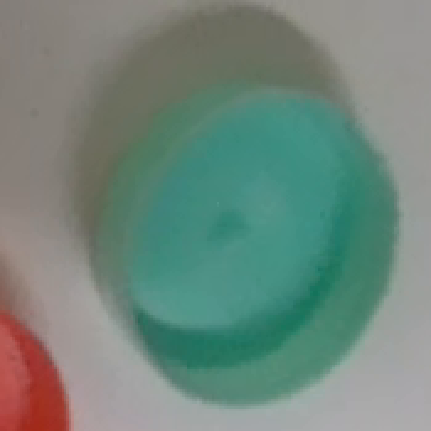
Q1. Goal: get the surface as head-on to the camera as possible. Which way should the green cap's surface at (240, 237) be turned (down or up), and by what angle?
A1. turn it 20 degrees up

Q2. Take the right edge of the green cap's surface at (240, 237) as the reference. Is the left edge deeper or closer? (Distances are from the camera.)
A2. closer

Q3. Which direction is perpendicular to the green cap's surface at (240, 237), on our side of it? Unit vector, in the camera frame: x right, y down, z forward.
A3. [0.43, 0.29, -0.85]

